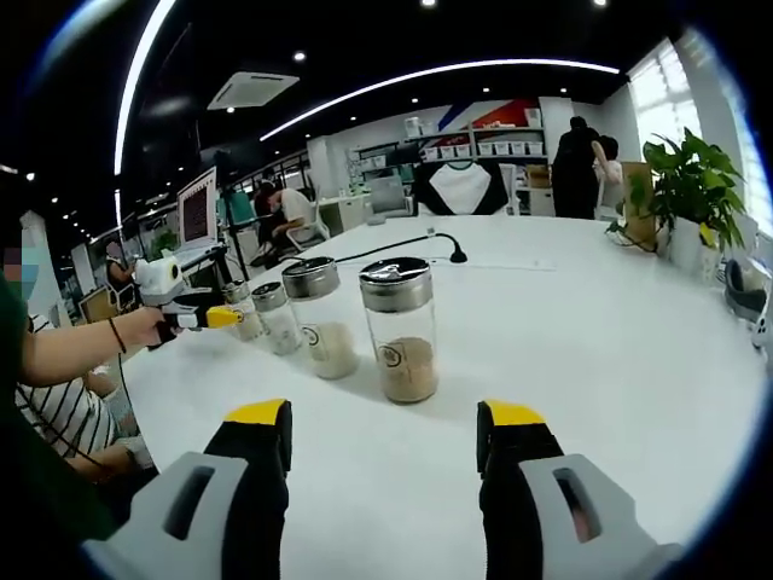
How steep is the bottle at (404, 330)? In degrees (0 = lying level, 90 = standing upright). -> 89°
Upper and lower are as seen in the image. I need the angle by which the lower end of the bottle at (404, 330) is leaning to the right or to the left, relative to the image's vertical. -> To the right by 8°
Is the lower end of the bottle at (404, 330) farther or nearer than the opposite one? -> Farther
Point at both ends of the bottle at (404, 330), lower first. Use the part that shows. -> (413, 402) and (394, 258)
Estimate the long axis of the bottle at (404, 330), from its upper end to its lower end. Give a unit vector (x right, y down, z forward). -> x=0.15, y=0.91, z=0.40
